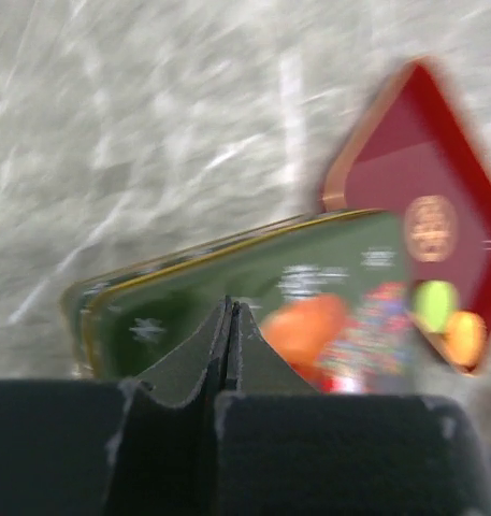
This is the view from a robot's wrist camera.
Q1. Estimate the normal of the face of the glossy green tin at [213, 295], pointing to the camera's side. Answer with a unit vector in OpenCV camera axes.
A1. [0.48, 0.07, -0.87]

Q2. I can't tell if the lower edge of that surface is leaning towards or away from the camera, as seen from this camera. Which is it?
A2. Away

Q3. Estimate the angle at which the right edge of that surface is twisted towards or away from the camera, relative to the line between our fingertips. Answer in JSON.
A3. {"direction": "away", "degrees": 30}

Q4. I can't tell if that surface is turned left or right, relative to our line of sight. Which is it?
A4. Right

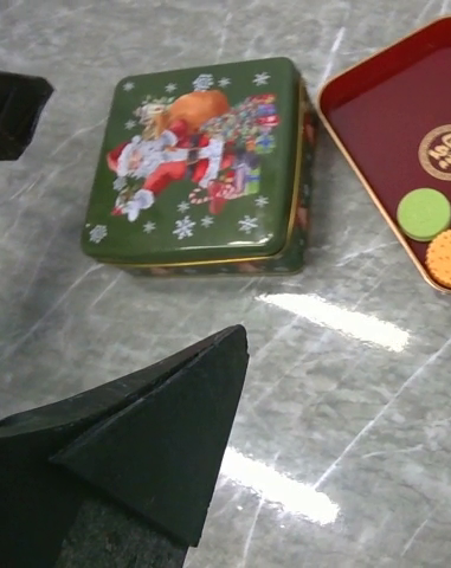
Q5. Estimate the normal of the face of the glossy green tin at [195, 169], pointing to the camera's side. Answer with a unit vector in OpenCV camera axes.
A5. [-0.48, -0.25, -0.84]

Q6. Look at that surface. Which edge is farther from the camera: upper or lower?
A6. The upper edge

